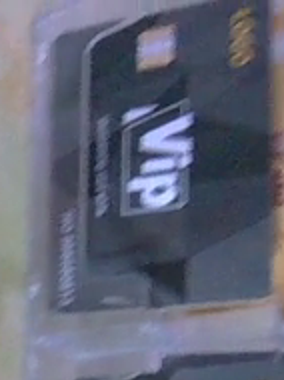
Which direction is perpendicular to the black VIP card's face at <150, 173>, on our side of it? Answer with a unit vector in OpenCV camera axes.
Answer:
x=-0.05, y=-0.43, z=-0.90
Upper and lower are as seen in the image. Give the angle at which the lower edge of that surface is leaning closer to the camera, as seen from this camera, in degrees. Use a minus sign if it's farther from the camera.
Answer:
26
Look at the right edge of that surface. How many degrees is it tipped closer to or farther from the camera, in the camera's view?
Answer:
3° closer.
